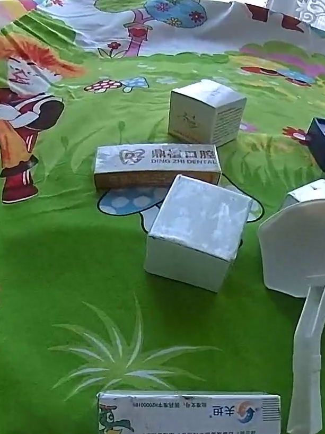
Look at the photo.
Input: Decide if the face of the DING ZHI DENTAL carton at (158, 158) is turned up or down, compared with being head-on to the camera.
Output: Up.
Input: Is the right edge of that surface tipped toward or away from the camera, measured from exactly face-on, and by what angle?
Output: 4° away from the camera.
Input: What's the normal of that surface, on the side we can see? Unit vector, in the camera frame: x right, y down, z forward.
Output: x=0.05, y=-0.64, z=-0.77
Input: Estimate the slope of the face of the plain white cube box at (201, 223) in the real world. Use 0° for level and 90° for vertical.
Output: 4°.
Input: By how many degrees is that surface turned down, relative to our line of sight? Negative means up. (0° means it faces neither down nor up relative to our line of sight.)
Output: -37
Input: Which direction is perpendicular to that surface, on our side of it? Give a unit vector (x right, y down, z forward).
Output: x=0.06, y=-0.61, z=-0.79
